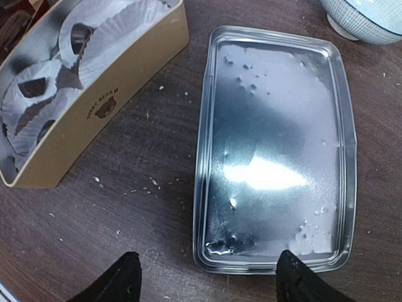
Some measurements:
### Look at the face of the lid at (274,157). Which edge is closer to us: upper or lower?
The lower edge.

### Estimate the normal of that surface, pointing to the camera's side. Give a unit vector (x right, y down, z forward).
[-0.05, -0.16, -0.98]

